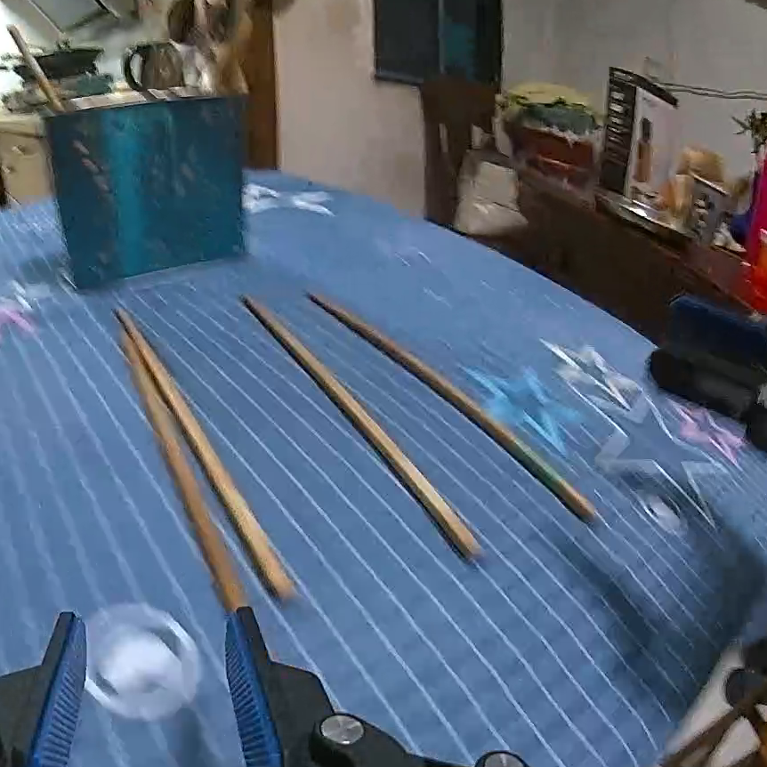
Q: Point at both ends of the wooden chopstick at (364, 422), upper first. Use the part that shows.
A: (243, 297) and (474, 557)
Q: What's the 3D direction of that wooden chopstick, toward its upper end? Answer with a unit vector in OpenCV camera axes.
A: (-0.54, -0.51, 0.67)
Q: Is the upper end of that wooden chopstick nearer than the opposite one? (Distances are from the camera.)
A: No.
